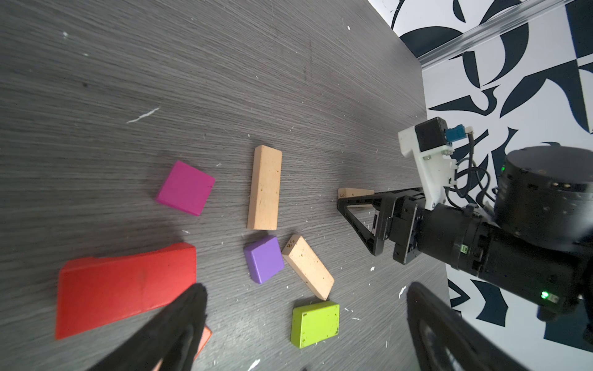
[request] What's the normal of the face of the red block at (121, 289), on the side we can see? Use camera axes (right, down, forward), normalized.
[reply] (0.64, -0.09, -0.76)
